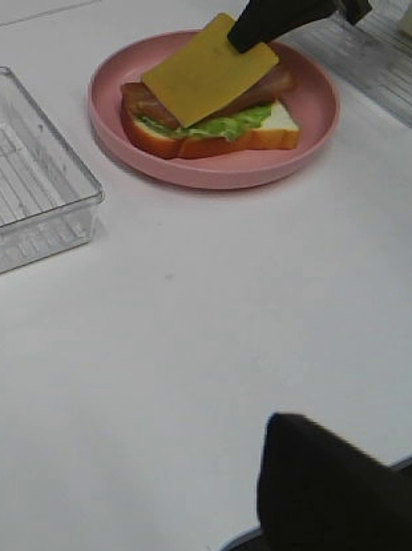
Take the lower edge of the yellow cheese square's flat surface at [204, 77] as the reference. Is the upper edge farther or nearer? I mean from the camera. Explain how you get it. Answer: Normal (right, down, forward): (-0.31, -0.23, -0.93)
Result: Farther
